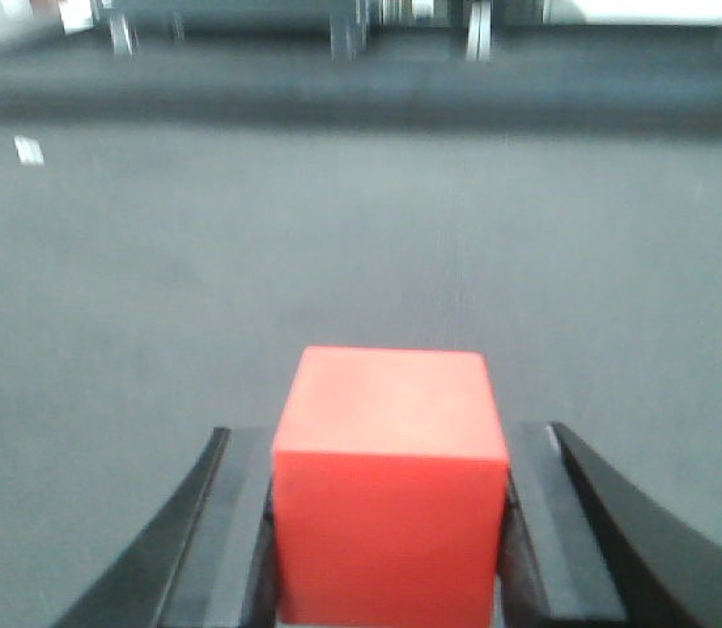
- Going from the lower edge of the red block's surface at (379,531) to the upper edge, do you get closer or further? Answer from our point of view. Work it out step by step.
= Normal (right, down, forward): [-0.04, 0.38, -0.92]
Result: Closer
